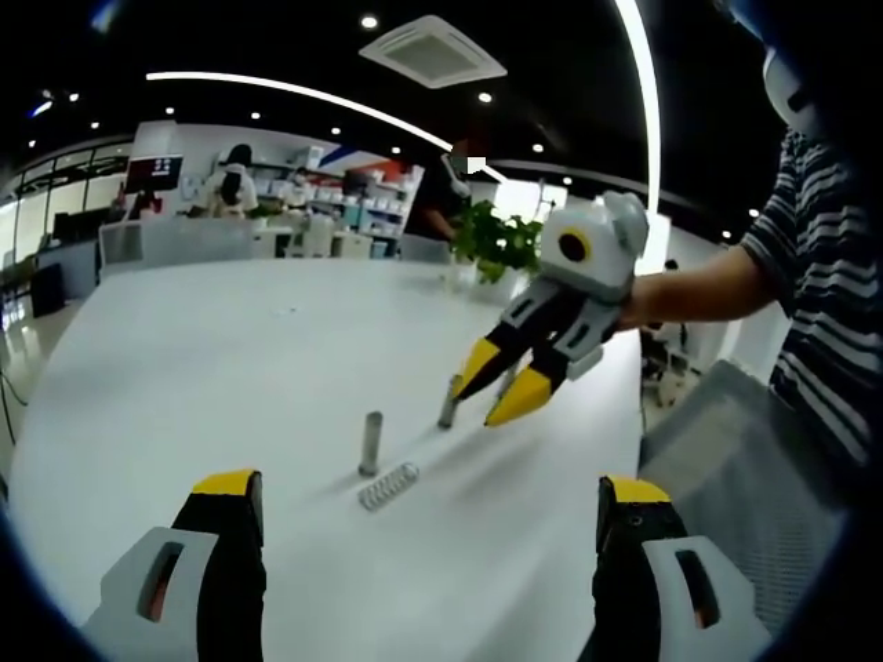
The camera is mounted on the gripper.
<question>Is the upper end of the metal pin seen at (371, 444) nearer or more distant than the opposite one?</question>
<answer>nearer</answer>
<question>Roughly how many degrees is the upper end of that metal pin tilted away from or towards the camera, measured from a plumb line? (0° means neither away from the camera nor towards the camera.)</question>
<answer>1 degree towards</answer>
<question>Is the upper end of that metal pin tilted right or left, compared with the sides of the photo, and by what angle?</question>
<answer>7 degrees right</answer>
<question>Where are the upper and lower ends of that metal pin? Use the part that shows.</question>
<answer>(375, 411) and (367, 477)</answer>
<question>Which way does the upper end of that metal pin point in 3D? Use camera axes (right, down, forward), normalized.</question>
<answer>x=0.22, y=-0.92, z=-0.34</answer>
